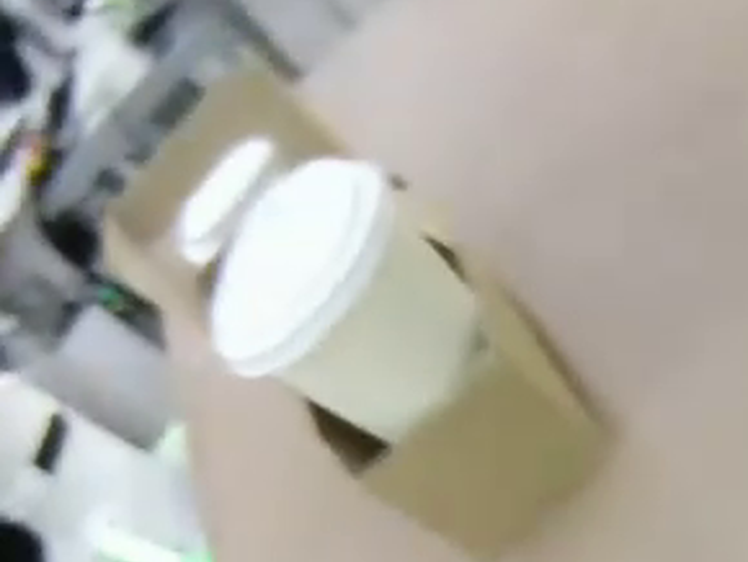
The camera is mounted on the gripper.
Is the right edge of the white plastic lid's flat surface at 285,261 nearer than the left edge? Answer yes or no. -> Yes.
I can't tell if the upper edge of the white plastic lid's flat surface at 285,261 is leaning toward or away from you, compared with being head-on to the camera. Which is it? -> Away from me.
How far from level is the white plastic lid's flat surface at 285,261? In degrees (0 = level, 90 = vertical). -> 4°.
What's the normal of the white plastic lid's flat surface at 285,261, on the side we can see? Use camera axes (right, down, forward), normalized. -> (-0.64, -0.53, -0.56)
